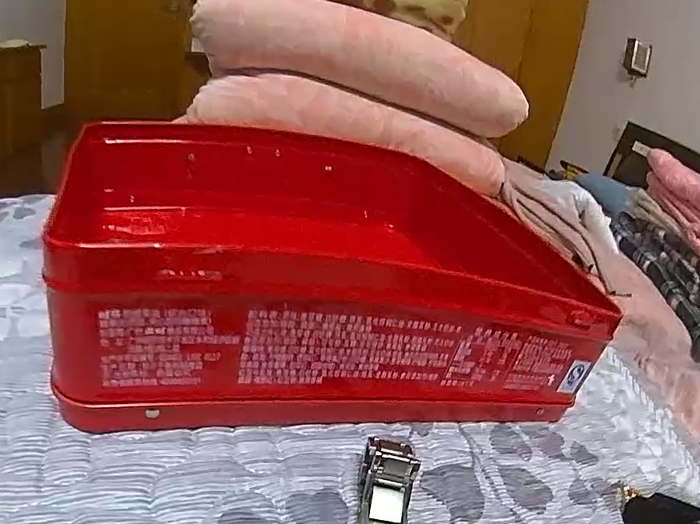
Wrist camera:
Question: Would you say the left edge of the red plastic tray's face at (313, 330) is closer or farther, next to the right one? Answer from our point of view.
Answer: Closer.

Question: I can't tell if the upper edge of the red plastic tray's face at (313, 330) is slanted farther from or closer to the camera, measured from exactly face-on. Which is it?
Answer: Closer.

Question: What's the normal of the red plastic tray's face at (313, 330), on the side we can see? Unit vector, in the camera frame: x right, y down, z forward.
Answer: [0.37, 0.43, -0.82]

